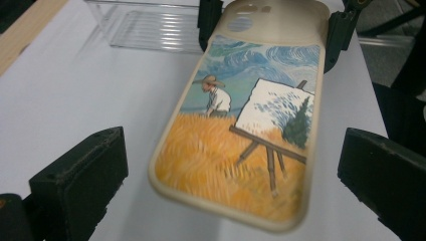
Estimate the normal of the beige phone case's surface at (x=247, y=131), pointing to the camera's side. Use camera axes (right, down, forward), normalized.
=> x=-0.05, y=-0.47, z=-0.88
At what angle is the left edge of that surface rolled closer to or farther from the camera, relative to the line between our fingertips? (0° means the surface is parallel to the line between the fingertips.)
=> farther from the camera by 3 deg
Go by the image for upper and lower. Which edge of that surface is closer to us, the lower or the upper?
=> the lower edge
